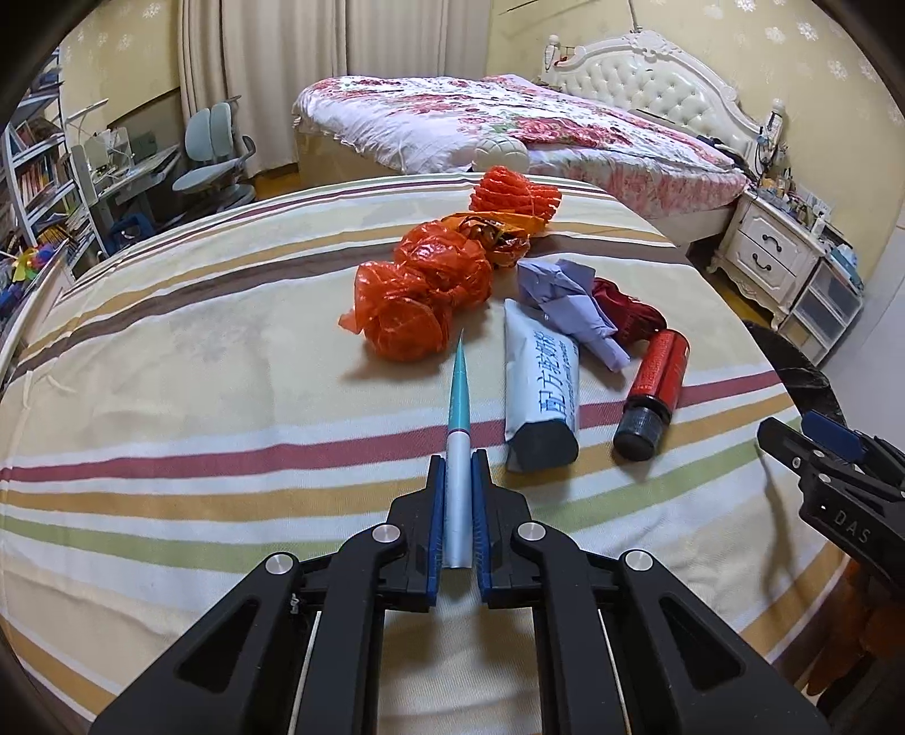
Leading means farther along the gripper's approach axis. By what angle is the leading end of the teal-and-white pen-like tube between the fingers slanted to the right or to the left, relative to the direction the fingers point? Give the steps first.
Ends: upper (x=460, y=336); lower (x=457, y=568)
Axis, lower to upper (right, down, forward): [0.02, -0.67, 0.75]
Fingers: [0.00, -0.23, 0.97]
Result: To the right by 1°
